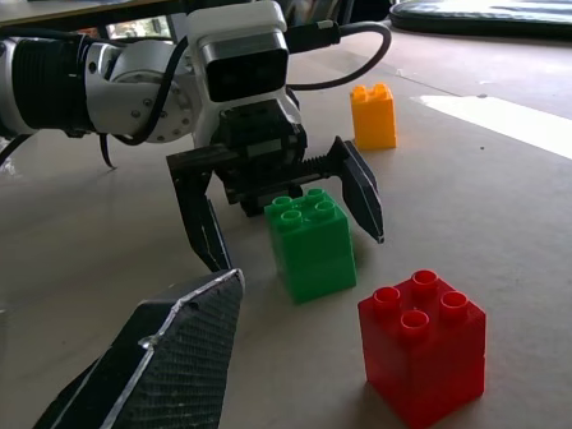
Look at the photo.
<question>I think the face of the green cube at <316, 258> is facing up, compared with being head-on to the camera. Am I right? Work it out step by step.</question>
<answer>Normal (right, down, forward): (0.21, 0.38, -0.90)
Result: No</answer>
